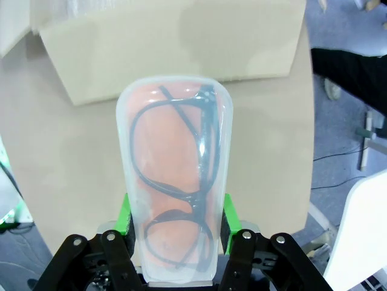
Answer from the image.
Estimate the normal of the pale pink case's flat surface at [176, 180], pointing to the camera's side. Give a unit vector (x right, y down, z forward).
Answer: (0.08, 0.23, -0.97)
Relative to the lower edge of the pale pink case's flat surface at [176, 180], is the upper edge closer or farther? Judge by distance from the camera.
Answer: Closer
